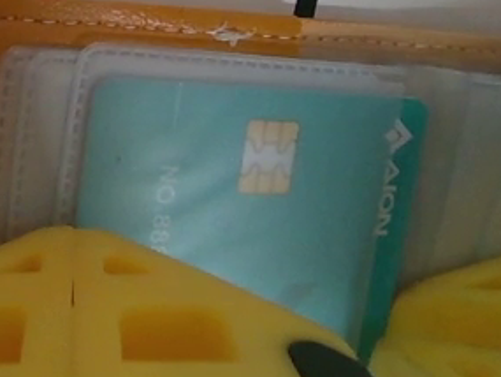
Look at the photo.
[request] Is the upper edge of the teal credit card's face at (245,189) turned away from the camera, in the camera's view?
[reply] No
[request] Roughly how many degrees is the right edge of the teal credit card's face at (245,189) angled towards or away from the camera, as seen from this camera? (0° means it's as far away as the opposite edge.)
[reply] 31 deg away
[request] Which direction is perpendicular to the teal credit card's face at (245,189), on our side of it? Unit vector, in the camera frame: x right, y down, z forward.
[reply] (0.48, 0.35, -0.80)
